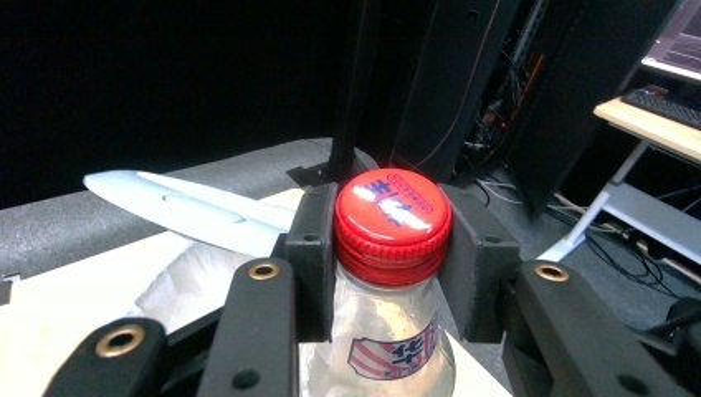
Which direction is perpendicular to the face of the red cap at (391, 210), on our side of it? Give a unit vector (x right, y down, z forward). (0.02, -0.79, -0.62)
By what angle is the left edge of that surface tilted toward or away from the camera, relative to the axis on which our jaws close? Toward the camera by 1 deg.
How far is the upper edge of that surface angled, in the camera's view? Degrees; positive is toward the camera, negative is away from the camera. -50
